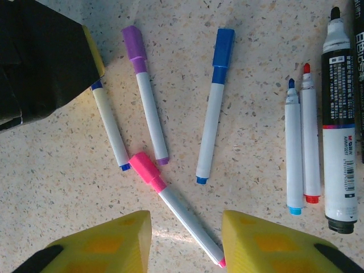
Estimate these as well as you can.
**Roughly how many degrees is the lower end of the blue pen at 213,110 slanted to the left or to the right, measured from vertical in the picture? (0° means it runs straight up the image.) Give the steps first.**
Ends: lower 200,184; upper 227,28
Result: Left by 10 deg.

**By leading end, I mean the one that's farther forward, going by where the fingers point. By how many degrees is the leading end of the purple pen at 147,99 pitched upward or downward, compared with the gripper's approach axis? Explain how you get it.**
Ends: upper 129,26; lower 164,164
Axis, lower to upper (right, down, forward): x=-0.23, y=-0.97, z=-0.10
Fingers: x=0.01, y=-0.43, z=0.90
Result: Up by 70 deg.

